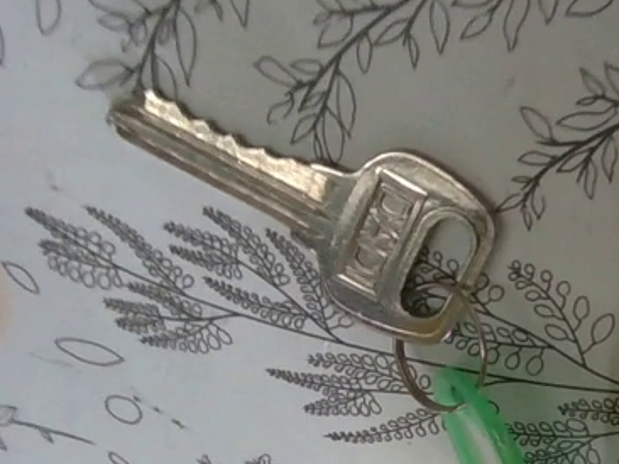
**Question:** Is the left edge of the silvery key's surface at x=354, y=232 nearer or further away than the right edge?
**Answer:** further away

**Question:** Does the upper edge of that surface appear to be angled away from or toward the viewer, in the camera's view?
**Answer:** toward the viewer

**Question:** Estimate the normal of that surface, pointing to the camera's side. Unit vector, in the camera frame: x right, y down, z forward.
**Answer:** [-0.43, 0.33, -0.84]

